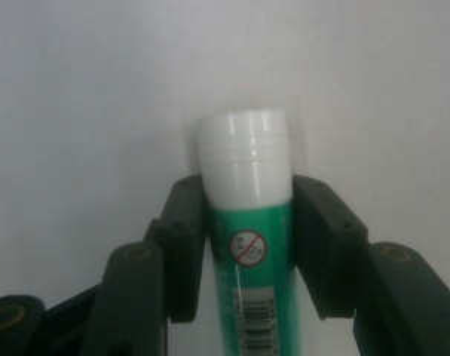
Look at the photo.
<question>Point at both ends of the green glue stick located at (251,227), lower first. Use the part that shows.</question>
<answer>(258,355) and (244,111)</answer>
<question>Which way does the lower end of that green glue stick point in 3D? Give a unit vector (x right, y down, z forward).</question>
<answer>(0.07, 0.99, 0.11)</answer>
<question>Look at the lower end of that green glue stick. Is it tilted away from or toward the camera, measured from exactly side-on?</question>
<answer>away from the camera</answer>
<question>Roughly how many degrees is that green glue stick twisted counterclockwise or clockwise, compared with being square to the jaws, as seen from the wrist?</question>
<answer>4 degrees counterclockwise</answer>
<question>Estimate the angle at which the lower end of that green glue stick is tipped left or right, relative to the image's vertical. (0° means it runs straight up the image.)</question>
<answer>3 degrees right</answer>
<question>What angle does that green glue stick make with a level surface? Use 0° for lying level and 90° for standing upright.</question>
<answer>2 degrees</answer>
